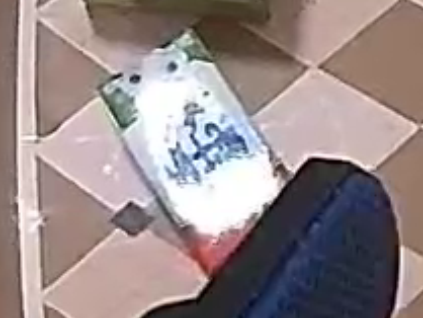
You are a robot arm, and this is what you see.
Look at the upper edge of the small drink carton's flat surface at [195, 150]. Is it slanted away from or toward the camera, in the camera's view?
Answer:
Away
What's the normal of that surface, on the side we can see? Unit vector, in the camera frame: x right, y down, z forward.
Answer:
(-0.13, -0.33, -0.93)
